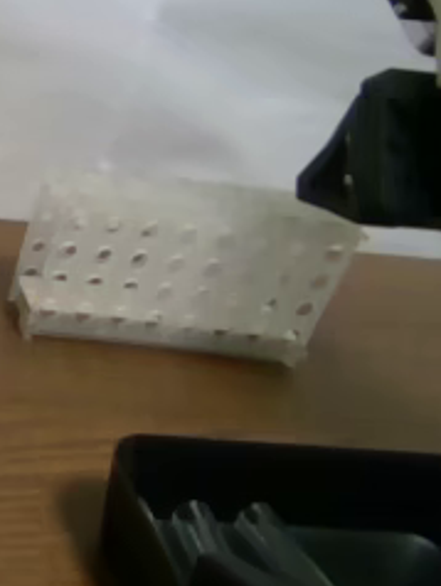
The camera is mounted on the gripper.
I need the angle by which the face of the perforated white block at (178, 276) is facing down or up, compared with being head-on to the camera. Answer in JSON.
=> {"direction": "down", "degrees": 30}
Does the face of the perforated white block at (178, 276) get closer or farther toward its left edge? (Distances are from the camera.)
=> Closer
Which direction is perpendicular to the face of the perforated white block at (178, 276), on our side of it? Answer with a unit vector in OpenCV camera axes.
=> [0.41, 0.48, -0.78]
